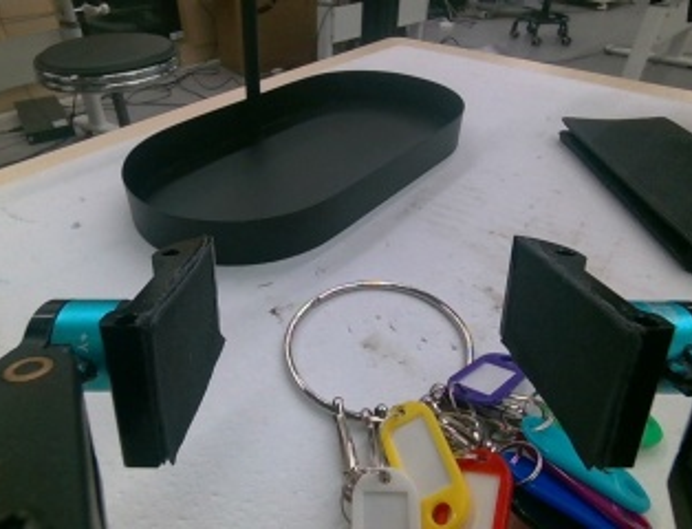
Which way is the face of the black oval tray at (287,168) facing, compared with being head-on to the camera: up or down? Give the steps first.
Normal (right, down, forward): x=0.04, y=-0.78, z=-0.62
Result: Up.
